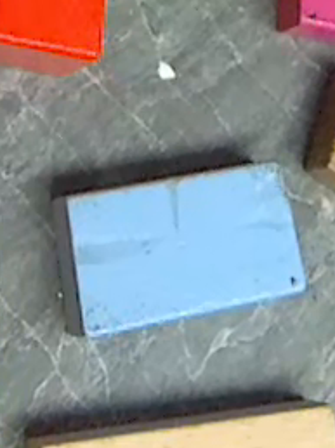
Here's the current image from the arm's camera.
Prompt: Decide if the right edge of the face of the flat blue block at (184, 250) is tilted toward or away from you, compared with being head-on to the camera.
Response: away

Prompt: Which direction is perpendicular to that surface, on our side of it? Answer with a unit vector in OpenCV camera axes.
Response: x=0.35, y=-0.02, z=-0.94

